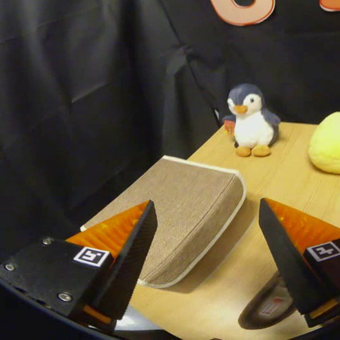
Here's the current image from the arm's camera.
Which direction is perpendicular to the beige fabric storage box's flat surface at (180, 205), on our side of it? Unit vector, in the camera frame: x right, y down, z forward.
x=-0.46, y=-0.66, z=-0.60
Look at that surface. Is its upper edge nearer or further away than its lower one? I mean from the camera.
further away
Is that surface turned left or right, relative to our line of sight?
left
